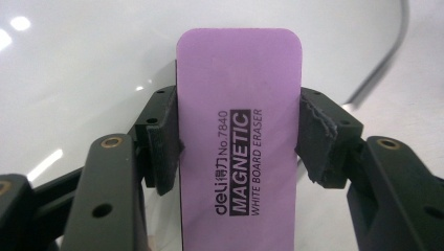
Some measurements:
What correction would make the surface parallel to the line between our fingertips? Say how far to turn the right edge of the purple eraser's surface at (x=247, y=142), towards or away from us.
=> Turn it 2 deg towards us
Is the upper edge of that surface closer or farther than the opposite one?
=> Closer
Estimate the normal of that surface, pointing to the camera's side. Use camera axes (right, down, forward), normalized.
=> x=0.03, y=0.18, z=-0.98
